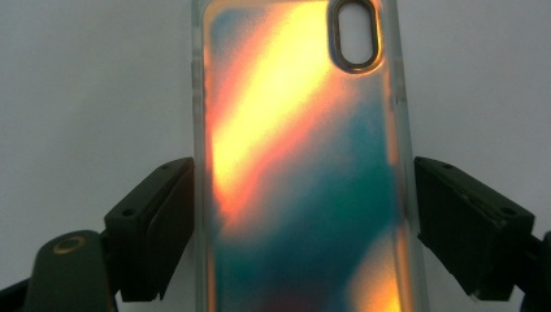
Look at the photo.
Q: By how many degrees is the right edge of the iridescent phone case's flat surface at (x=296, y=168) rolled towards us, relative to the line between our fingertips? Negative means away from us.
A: 0
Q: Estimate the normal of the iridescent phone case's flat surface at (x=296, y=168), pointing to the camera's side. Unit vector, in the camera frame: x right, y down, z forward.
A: (0.00, -0.12, -0.99)
